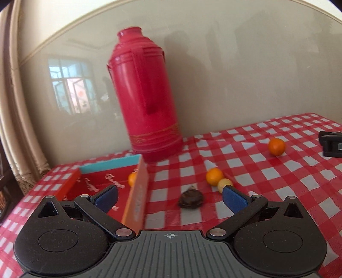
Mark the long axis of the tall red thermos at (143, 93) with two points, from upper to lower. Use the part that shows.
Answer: (125, 28) and (164, 159)
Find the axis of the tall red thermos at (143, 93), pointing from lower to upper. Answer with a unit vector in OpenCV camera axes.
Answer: x=-0.25, y=-0.90, z=-0.37
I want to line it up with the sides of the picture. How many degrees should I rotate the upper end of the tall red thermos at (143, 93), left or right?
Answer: turn it 17° right
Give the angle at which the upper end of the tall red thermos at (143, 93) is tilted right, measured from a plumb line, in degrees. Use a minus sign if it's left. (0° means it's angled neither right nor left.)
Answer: -2
